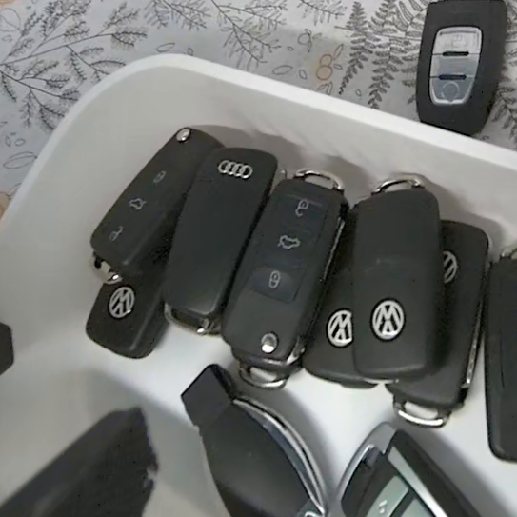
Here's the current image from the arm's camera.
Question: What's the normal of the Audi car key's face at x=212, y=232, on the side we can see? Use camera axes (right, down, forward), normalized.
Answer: x=-0.49, y=-0.20, z=-0.85

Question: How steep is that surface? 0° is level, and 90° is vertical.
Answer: 2°

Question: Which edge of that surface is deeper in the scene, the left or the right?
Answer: left

